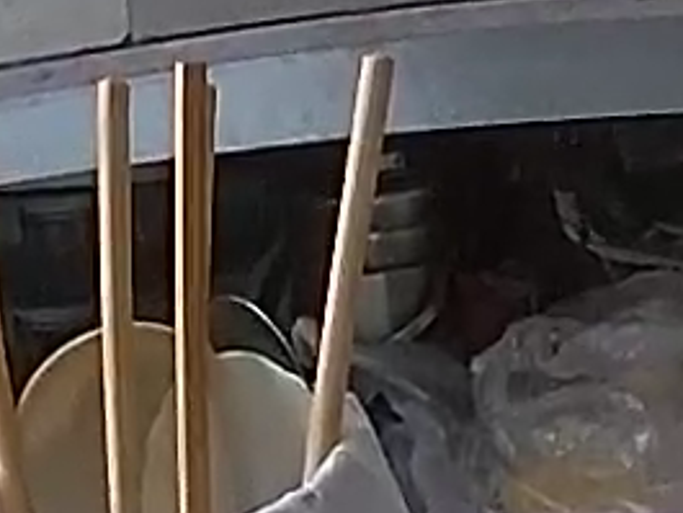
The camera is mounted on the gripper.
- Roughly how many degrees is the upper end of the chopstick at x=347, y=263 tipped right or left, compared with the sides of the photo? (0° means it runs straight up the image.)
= right by 8°
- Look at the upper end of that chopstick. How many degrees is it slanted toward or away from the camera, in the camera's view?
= 0°
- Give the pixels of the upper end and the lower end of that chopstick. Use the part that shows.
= x=380, y=52 and x=318, y=474
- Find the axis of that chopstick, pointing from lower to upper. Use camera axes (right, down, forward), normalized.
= x=0.13, y=-0.99, z=0.01
